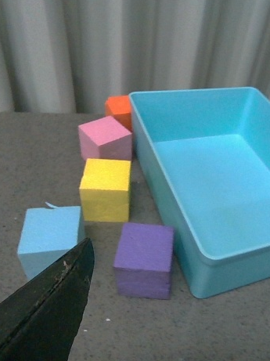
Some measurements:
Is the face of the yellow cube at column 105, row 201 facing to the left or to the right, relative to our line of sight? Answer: to the left
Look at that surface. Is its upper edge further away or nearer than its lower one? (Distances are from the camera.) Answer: nearer
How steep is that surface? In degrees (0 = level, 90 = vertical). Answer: 88 deg
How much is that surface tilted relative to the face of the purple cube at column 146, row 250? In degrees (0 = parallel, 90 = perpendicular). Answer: 89 deg
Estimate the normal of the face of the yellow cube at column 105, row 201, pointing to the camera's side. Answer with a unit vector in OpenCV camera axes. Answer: [-0.07, 0.70, -0.71]
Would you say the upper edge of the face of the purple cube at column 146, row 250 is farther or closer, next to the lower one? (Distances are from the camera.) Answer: farther
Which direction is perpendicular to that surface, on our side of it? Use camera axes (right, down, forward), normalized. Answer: [-0.02, -0.73, -0.69]
